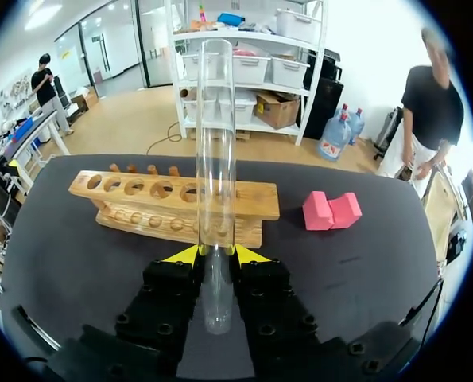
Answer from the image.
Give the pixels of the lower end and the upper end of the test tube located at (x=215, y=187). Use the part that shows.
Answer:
(x=218, y=334) and (x=216, y=39)
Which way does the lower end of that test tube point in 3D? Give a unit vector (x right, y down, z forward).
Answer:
[0.00, 1.00, 0.03]
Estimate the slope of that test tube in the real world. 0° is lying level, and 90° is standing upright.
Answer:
37°
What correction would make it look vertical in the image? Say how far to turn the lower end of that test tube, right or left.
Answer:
0°
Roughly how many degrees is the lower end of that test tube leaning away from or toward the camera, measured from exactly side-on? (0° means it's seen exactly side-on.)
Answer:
1° away from the camera
